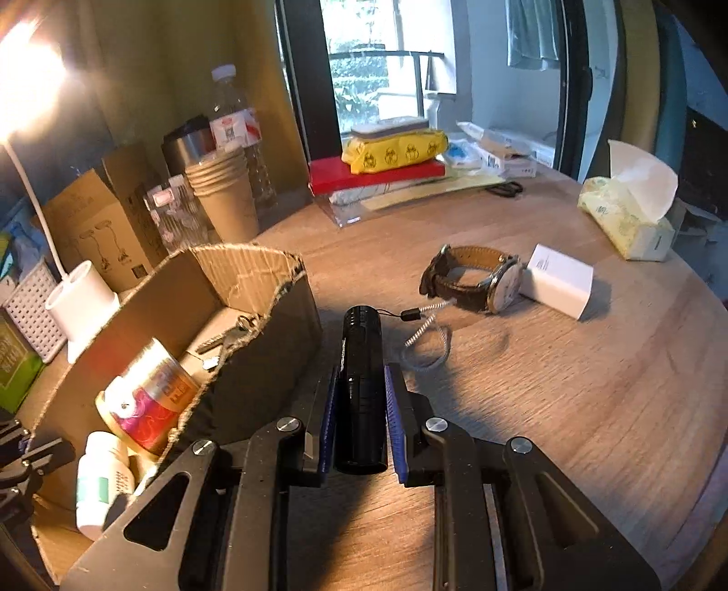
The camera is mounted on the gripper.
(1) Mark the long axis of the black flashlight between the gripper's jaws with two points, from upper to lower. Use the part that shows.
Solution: (364, 305) and (359, 474)
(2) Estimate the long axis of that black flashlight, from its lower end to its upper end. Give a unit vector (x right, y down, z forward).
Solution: [0.02, -0.67, 0.74]
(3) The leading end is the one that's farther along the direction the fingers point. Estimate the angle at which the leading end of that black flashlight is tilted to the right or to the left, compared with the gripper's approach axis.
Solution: Right by 2 degrees.
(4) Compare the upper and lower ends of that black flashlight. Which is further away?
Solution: Upper.
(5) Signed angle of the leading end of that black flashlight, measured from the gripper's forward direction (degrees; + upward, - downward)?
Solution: 28
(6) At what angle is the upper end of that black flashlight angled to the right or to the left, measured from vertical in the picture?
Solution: Right by 2 degrees.
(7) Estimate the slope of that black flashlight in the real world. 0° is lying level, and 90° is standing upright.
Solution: 2 degrees.
